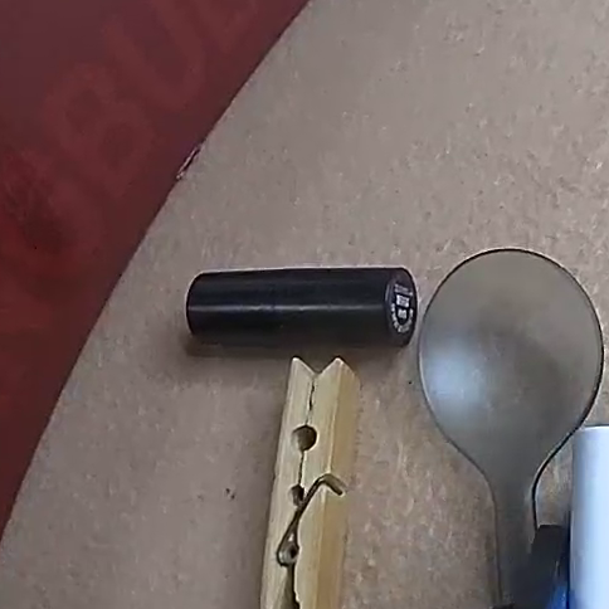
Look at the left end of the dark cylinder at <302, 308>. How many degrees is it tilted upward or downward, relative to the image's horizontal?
0°

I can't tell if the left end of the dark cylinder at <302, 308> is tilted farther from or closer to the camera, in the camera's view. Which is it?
Farther from the camera

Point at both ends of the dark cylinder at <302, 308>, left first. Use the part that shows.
<186, 310> and <418, 308>

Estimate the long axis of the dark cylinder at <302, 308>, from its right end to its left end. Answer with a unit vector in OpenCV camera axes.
[-0.87, 0.00, 0.49]

